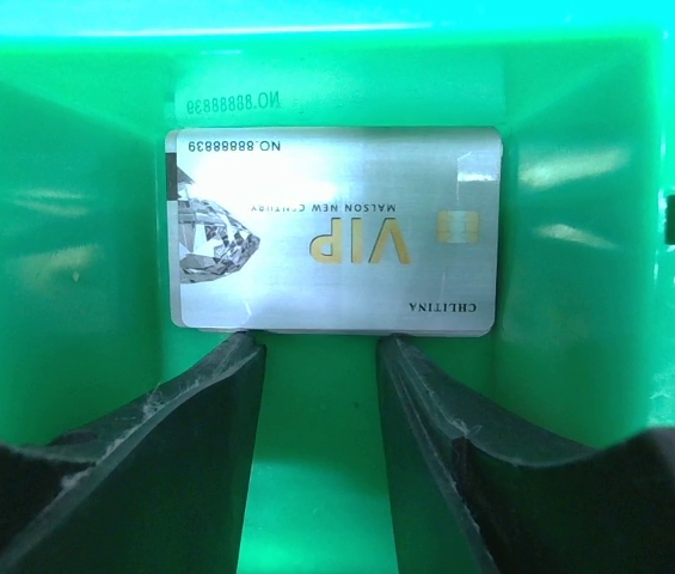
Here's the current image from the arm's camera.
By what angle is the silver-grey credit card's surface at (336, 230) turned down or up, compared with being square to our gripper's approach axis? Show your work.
Normal (right, down, forward): [-0.04, 0.14, -0.99]
Fingers: [-0.01, -0.77, 0.64]
Result: up by 42°
